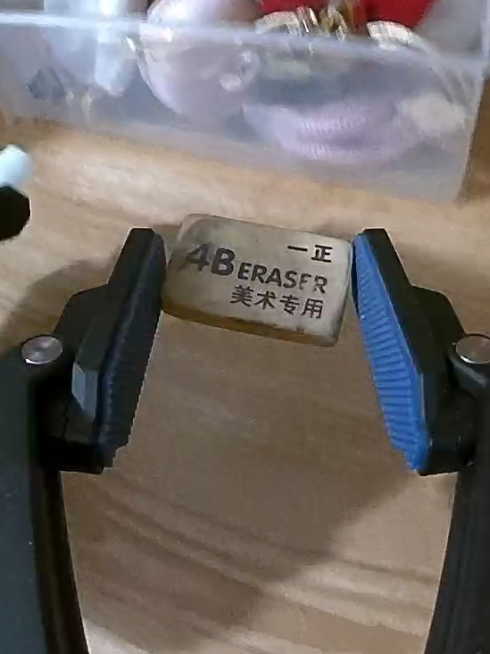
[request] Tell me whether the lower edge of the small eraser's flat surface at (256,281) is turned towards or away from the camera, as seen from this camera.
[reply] towards
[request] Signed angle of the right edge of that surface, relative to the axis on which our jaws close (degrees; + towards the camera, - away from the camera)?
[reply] 5
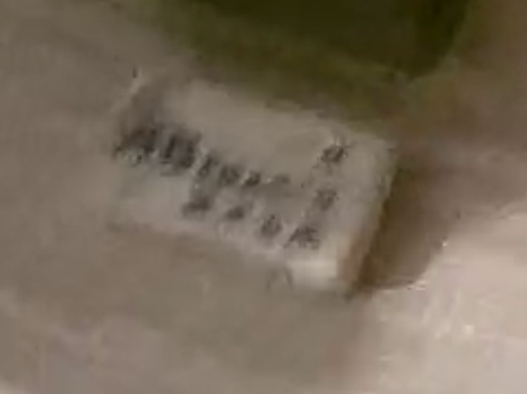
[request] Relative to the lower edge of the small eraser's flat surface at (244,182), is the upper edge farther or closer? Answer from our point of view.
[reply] farther
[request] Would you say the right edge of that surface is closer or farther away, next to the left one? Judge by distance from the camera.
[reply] closer
